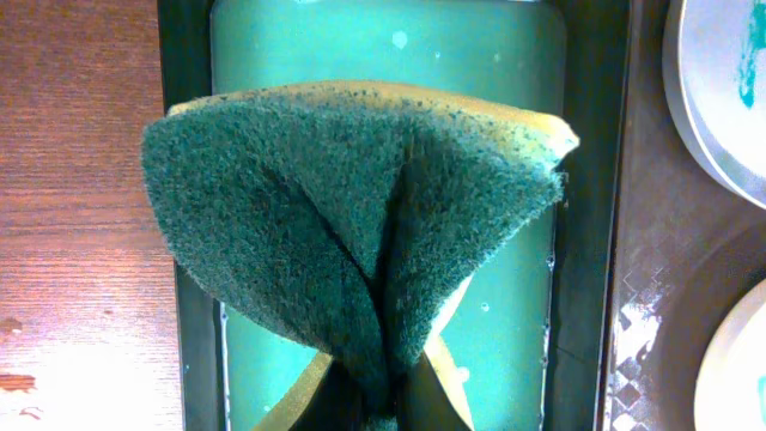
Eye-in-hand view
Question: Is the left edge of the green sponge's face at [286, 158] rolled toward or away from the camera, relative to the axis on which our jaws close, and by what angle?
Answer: 2° away from the camera

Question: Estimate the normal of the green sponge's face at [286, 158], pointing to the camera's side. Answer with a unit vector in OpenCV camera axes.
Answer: [-0.04, 0.26, -0.96]

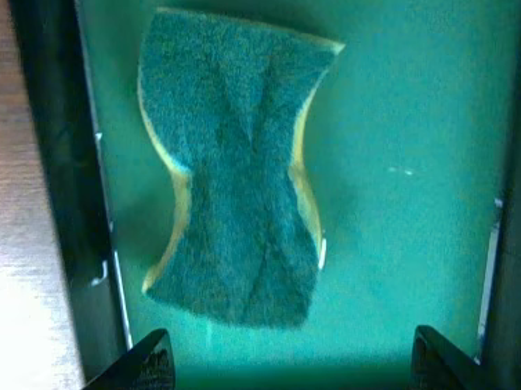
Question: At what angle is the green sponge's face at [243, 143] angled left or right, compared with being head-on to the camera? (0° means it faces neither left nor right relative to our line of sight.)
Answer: 2° right

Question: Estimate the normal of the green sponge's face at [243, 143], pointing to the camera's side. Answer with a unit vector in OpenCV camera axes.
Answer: [0.07, 0.24, -0.97]

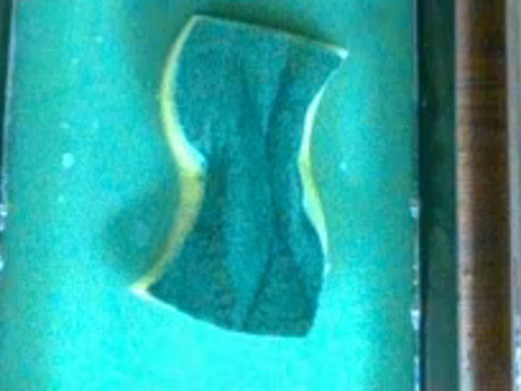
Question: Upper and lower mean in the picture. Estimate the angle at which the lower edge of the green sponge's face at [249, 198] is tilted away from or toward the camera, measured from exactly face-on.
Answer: 5° away from the camera

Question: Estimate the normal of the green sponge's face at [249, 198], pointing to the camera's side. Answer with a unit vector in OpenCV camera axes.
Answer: [0.11, 0.09, -0.99]

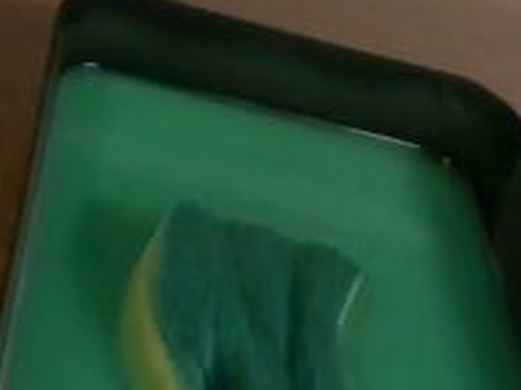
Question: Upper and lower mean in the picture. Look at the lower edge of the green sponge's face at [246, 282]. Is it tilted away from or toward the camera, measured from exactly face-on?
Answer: Toward the camera

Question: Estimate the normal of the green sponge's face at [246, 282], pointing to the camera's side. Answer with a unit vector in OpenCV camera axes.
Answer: [0.40, -0.61, -0.68]

